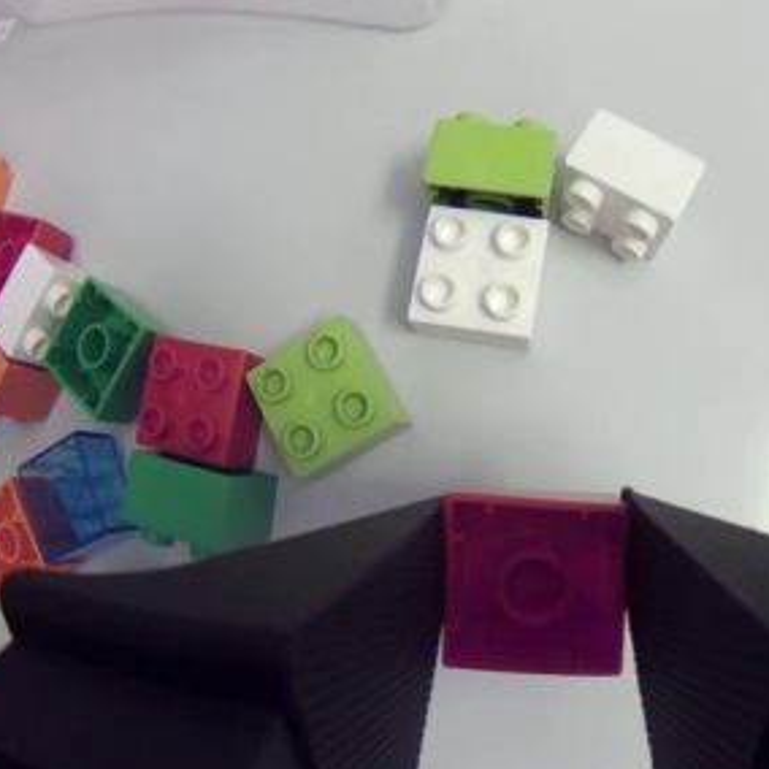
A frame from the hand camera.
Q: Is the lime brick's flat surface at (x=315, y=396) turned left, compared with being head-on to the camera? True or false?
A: True.
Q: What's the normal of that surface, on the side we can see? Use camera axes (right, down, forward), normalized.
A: [-0.24, -0.11, -0.97]
